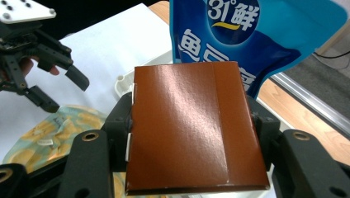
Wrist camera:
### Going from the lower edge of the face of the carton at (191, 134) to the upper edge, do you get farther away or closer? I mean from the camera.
Farther away

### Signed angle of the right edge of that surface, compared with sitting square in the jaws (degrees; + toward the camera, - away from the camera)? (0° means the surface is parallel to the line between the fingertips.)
2

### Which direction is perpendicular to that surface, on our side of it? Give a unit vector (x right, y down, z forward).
x=-0.02, y=-0.48, z=-0.88

